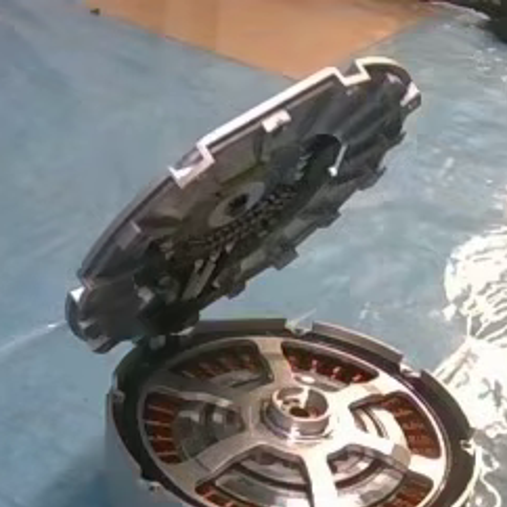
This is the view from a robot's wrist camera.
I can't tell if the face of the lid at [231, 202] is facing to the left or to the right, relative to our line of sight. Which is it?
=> Right.
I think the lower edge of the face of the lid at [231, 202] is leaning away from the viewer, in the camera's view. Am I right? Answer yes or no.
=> Yes.
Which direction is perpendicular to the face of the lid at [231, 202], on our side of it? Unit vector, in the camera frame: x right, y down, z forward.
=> x=0.59, y=0.67, z=-0.45
